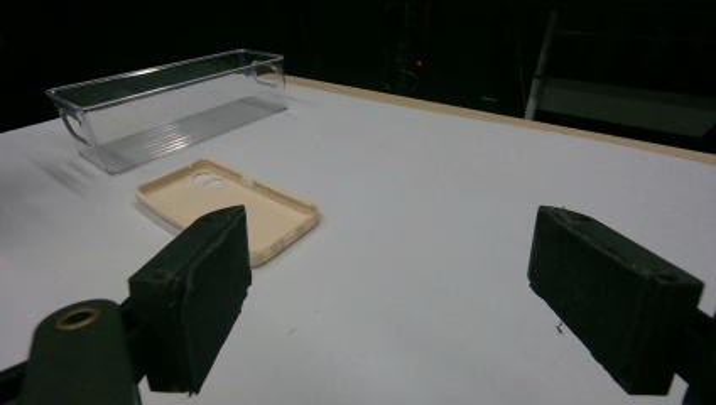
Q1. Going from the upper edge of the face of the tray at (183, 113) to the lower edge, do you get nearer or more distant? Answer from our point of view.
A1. more distant

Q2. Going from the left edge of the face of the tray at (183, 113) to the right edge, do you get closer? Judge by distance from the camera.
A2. no

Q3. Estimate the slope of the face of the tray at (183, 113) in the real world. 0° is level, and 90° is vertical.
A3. 85 degrees

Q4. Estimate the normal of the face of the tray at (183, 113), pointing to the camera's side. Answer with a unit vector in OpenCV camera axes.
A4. x=0.80, y=0.39, z=-0.45

